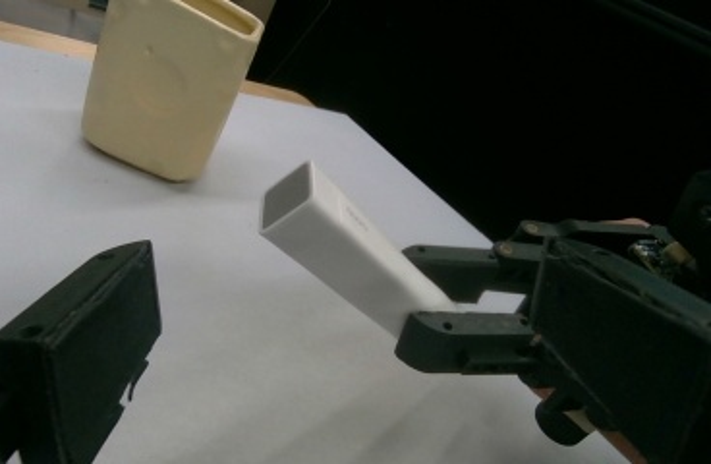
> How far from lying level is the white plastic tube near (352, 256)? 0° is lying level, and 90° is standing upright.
19°
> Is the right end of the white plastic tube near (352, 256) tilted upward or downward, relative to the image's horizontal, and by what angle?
Downward by 39°
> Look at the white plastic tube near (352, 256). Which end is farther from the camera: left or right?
The right end
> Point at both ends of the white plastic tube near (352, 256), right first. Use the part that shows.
(441, 328) and (270, 188)
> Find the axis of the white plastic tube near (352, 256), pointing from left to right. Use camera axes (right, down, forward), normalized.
[0.62, 0.54, 0.57]
